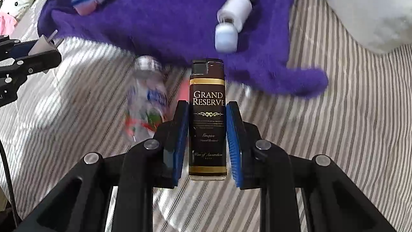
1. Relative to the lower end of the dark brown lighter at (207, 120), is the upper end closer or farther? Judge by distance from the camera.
farther
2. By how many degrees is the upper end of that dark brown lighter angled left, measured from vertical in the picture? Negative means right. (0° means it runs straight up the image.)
0
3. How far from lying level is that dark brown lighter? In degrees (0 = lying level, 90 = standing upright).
5 degrees
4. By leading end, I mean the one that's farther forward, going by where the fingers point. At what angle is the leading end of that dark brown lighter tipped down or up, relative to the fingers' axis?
49 degrees up
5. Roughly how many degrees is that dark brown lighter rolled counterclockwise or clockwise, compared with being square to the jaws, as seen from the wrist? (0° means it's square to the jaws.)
1 degree clockwise
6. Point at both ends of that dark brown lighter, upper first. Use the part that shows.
(208, 59) and (207, 180)
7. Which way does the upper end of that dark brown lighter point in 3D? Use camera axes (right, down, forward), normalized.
(0.01, -0.99, 0.15)
